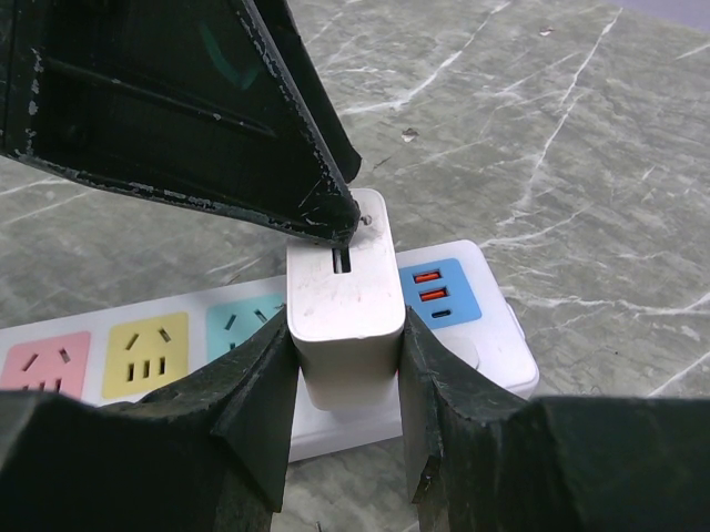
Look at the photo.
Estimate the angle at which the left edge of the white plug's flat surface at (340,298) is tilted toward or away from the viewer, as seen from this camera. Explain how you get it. Normal (right, down, forward): (-0.03, -0.62, -0.79)
Result: away from the viewer by 4°
